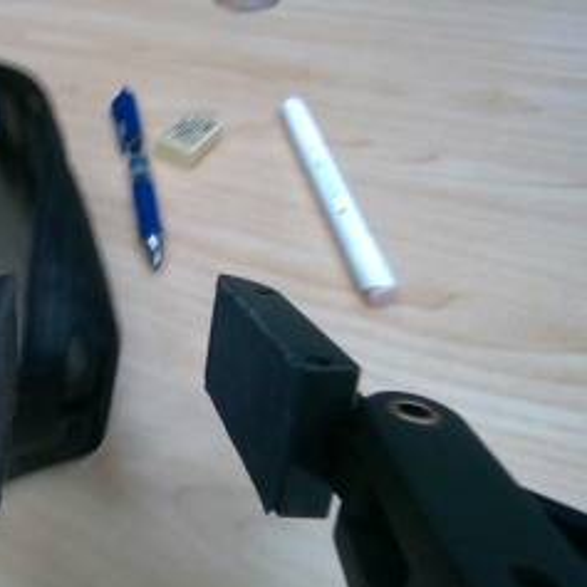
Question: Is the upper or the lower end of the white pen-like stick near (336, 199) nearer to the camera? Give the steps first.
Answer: Ends: lower (386, 303); upper (287, 98)
Axis, upper to lower (right, down, forward): x=0.25, y=0.77, z=-0.59
Result: Lower

